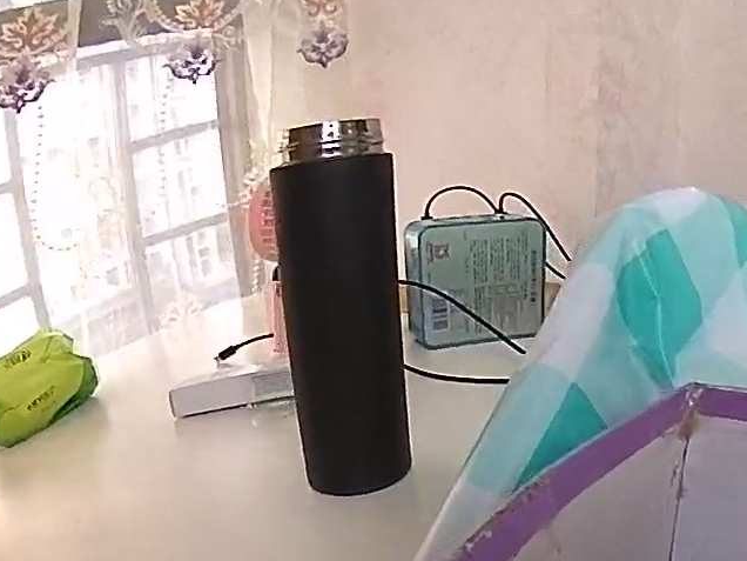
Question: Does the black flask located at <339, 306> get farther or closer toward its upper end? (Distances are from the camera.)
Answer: closer

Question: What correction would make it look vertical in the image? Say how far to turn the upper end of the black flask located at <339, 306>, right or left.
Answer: turn it 6° right

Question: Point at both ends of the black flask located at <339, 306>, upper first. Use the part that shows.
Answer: <323, 121> and <363, 493>

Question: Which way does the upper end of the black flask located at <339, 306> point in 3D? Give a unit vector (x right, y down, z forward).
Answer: x=-0.10, y=-0.98, z=-0.18

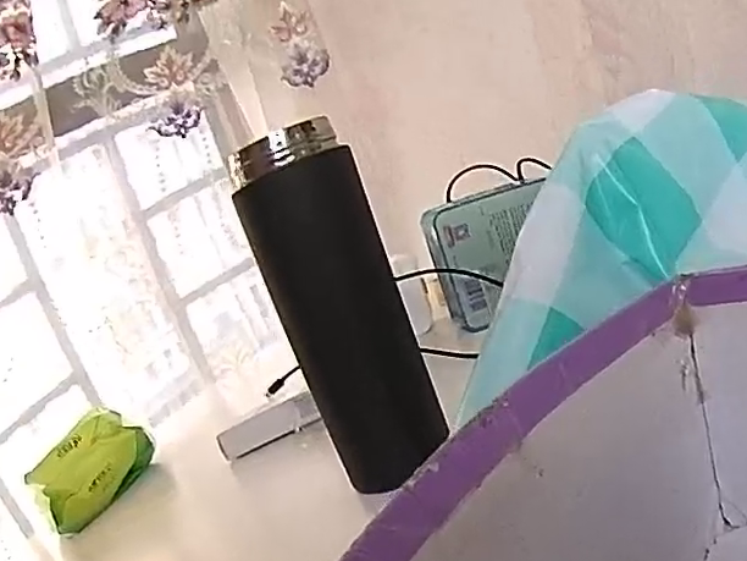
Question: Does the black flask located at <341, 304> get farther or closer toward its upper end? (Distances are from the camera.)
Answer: closer

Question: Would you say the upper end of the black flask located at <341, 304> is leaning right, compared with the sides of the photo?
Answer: no

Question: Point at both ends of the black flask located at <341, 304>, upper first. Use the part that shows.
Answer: <287, 126> and <405, 485>

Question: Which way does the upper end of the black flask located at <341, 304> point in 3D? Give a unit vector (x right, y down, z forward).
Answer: x=-0.32, y=-0.94, z=-0.12

